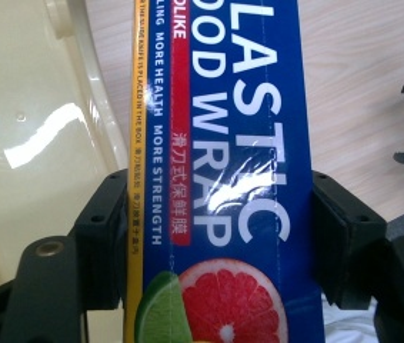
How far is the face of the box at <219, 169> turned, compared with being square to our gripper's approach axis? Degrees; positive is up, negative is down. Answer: 31
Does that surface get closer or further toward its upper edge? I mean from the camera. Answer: Further
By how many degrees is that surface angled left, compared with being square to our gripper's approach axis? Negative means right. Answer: -4
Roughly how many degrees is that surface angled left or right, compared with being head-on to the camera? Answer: Right by 10°
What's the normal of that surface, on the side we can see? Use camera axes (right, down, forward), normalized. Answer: [0.12, -0.24, -0.96]
